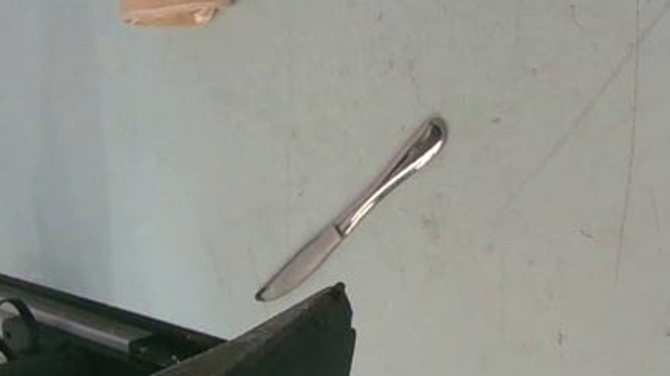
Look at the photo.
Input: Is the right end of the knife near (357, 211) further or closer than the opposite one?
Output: Closer.
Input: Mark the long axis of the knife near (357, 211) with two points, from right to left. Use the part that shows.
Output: (446, 123) and (262, 304)
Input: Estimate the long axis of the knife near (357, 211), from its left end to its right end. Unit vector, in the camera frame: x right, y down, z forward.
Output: x=0.55, y=-0.59, z=-0.59
